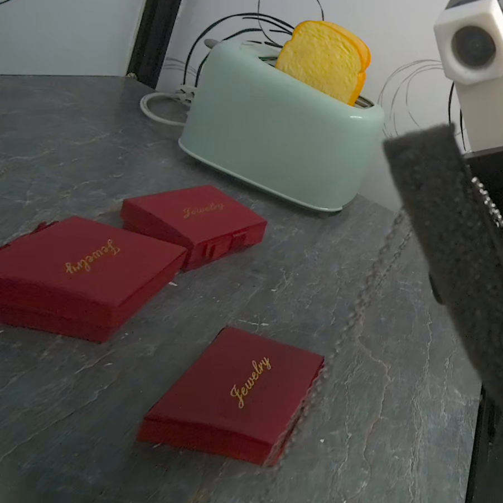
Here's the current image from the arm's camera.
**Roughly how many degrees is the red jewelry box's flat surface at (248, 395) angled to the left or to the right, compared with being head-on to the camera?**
12 deg right

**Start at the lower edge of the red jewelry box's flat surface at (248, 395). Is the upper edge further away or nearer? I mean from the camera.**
further away

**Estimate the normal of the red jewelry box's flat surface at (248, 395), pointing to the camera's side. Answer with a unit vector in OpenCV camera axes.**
x=0.21, y=-0.79, z=-0.58

